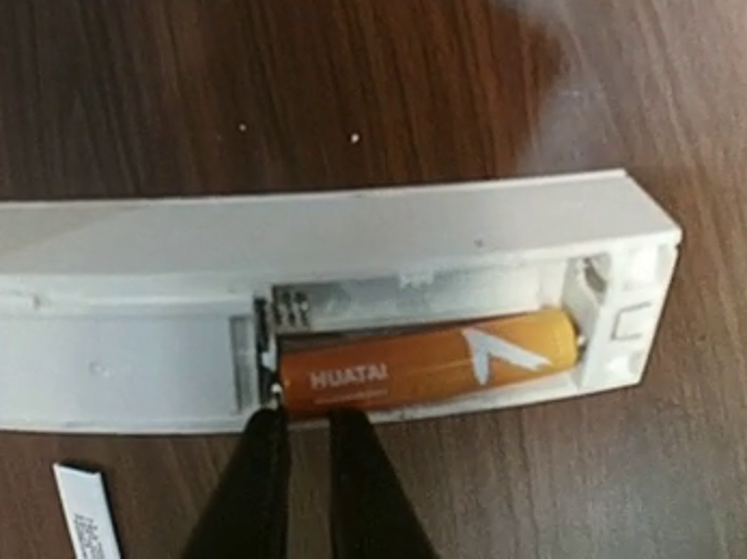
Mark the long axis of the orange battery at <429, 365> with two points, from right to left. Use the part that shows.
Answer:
<578, 337> and <279, 385>
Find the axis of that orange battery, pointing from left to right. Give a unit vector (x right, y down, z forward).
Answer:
x=0.97, y=-0.11, z=0.21
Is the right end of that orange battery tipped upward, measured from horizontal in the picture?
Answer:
Yes
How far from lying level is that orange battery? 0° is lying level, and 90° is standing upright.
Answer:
35°
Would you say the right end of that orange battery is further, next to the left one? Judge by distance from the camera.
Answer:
Yes
